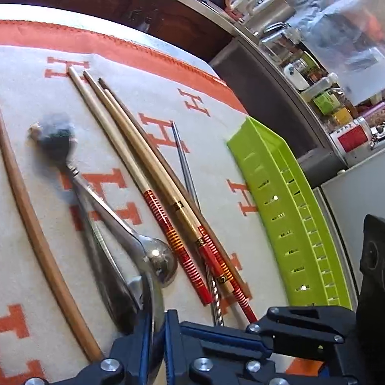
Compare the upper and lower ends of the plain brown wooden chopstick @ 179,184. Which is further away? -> upper
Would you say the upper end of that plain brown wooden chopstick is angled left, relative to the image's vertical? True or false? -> true
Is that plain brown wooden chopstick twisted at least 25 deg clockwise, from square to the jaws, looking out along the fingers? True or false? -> false
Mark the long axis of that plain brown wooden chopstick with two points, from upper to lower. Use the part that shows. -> 100,77 and 249,298
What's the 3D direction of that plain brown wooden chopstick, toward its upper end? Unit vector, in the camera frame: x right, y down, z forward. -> x=-0.54, y=-0.82, z=0.20
